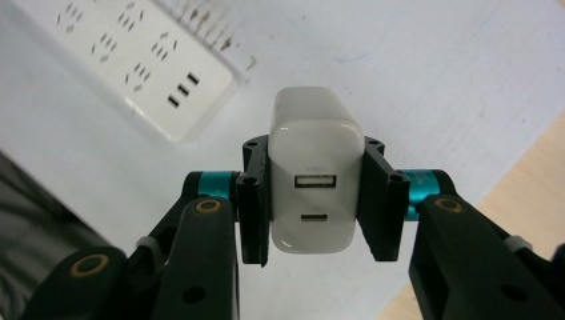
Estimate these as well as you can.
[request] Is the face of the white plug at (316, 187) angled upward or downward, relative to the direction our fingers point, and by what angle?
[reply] downward by 1 degree
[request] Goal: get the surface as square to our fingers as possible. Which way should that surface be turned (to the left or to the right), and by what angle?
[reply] 0 degrees
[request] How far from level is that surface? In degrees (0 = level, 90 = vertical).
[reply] 17 degrees
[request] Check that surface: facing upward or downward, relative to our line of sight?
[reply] downward
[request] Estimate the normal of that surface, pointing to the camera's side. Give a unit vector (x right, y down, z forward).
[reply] [0.01, 0.33, -0.94]
